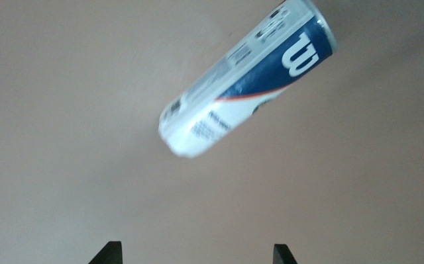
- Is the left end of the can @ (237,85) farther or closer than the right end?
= farther
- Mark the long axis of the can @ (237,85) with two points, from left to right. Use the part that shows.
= (168,146) and (321,14)
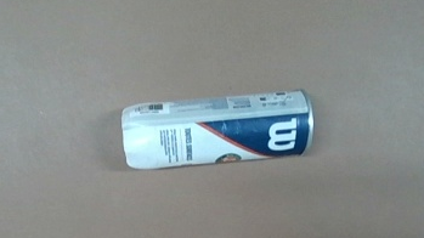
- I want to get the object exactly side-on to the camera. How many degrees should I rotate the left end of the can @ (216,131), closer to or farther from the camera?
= turn it farther from the camera by 6°
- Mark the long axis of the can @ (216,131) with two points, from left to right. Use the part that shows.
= (122,139) and (313,123)
